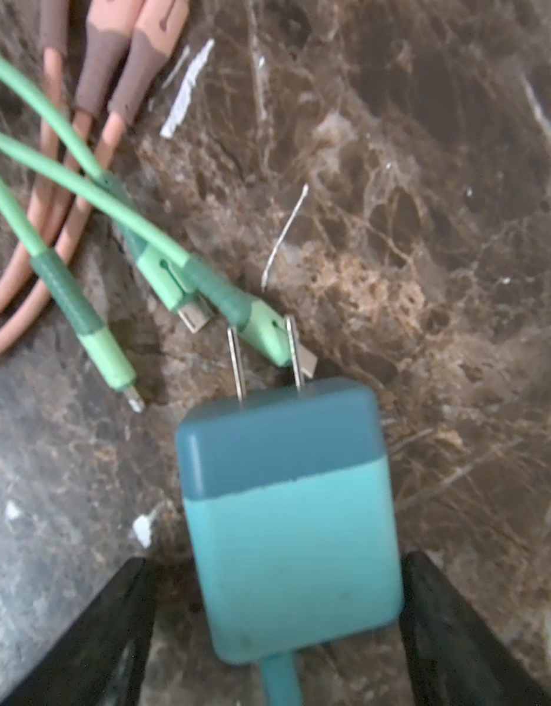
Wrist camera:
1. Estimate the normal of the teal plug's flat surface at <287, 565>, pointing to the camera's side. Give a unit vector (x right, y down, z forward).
x=0.06, y=0.09, z=-0.99
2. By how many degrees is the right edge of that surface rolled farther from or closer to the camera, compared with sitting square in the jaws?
farther by 3 deg
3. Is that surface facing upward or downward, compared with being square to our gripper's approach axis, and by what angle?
up by 22 deg
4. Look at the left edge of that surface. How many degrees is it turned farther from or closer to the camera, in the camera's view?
closer by 6 deg
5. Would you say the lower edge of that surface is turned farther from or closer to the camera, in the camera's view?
farther
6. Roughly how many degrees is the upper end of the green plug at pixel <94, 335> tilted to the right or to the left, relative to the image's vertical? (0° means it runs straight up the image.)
left by 33 deg
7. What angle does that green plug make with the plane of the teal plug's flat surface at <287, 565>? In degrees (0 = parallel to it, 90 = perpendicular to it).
8 deg
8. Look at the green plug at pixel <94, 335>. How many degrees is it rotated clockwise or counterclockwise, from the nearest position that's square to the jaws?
CCW by 29 deg
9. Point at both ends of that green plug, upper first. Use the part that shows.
<40, 252> and <142, 411>
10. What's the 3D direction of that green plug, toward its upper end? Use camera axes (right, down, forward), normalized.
x=-0.48, y=-0.84, z=-0.24
